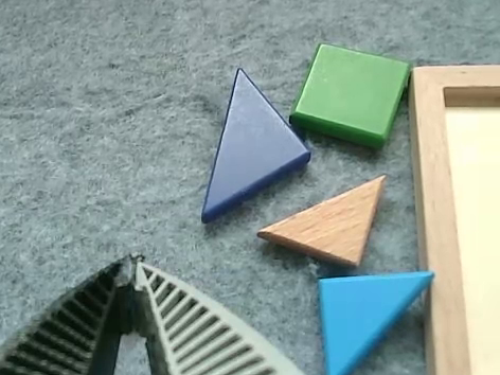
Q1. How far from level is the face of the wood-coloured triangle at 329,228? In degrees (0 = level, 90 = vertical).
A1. 1 degree

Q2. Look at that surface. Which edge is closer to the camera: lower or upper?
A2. lower

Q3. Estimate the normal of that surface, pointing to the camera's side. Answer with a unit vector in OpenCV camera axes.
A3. [-0.02, -0.38, -0.92]

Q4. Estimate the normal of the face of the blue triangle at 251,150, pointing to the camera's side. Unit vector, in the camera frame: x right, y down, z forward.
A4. [-0.01, -0.38, -0.92]

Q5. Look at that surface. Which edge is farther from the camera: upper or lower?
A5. upper

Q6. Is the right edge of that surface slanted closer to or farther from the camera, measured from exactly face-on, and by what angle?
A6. closer by 1 degree

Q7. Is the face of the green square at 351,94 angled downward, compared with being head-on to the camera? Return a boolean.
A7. false

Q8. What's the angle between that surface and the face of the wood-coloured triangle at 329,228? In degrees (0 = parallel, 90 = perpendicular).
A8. 0 degrees

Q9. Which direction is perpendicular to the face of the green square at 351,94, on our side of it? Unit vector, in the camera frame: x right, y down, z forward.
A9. [-0.02, -0.38, -0.93]

